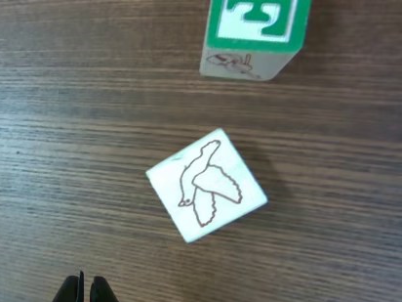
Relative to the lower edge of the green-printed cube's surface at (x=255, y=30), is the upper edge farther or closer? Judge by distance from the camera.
Farther.
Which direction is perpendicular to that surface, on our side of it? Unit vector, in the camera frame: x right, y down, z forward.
(0.01, -0.07, -1.00)
